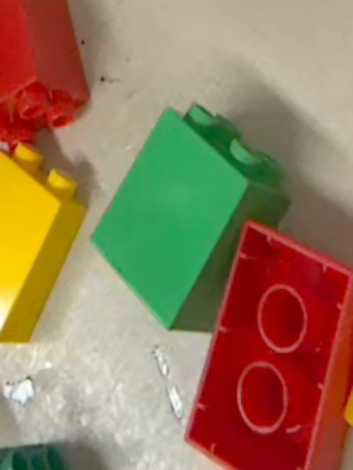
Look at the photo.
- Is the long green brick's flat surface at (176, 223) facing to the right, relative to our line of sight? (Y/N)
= N
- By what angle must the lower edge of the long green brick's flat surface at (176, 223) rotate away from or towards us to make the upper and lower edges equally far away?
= Turn it away from us by 7°
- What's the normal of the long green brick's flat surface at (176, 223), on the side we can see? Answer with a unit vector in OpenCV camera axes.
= x=-0.47, y=-0.09, z=-0.88
